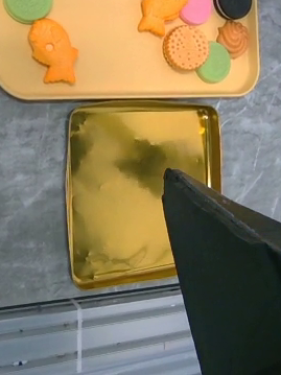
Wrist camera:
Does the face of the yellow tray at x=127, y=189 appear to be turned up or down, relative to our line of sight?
Down.
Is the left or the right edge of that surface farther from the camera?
Right.
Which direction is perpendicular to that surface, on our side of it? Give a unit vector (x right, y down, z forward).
x=0.53, y=0.12, z=-0.84
